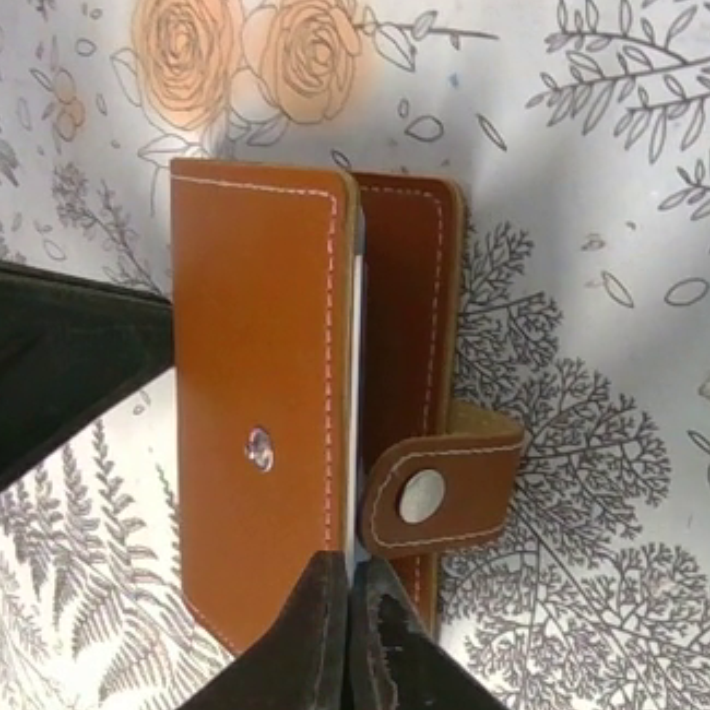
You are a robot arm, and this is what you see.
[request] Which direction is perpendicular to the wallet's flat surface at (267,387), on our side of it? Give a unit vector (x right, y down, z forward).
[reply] (-0.81, 0.10, -0.57)
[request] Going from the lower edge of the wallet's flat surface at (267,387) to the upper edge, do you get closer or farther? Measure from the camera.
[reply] closer
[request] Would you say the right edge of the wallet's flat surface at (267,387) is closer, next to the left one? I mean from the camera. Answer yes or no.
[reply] yes
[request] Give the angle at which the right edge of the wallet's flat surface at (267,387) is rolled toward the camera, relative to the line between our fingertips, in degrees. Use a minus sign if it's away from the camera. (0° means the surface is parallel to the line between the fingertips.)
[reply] 54
